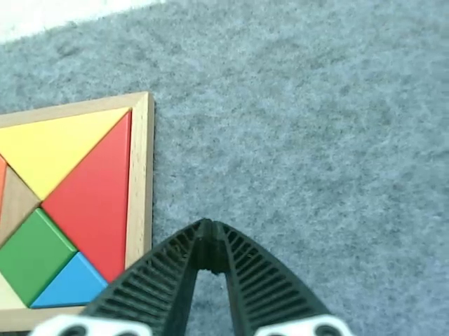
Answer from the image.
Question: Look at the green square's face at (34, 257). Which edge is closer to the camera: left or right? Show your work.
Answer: Normal (right, down, forward): [-0.22, -0.30, -0.93]
Result: Right.

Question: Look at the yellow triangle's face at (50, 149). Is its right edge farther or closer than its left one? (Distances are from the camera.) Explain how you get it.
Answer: Normal (right, down, forward): [-0.20, -0.31, -0.93]
Result: Closer.

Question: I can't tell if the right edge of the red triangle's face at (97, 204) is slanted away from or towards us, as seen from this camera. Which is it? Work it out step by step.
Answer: Normal (right, down, forward): [-0.20, -0.30, -0.93]
Result: Towards.

